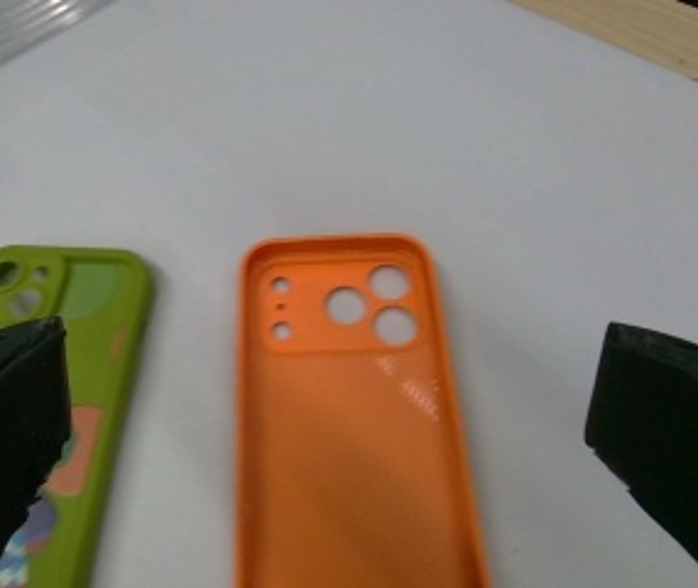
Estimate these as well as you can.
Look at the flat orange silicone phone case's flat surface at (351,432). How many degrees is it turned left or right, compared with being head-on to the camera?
Right by 2°.
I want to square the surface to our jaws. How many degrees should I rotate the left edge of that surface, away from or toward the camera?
Turn it toward the camera by 6°.
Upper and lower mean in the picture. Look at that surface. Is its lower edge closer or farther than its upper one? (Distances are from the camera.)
Closer.
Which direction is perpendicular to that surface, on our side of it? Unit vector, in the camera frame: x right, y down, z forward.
x=0.02, y=-0.48, z=-0.87
